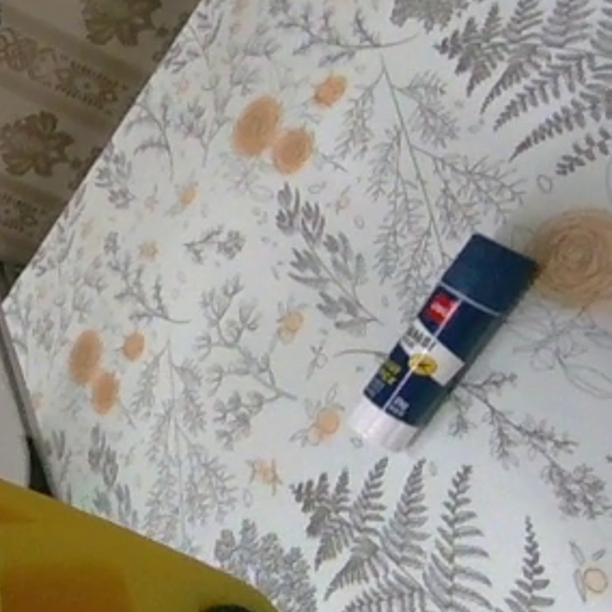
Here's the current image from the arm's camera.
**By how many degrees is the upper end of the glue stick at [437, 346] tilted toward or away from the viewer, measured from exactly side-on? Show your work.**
Ends: upper [507, 247]; lower [369, 441]
Axis, lower to upper (right, down, forward): (0.52, -0.84, -0.16)
Result: toward the viewer by 8°

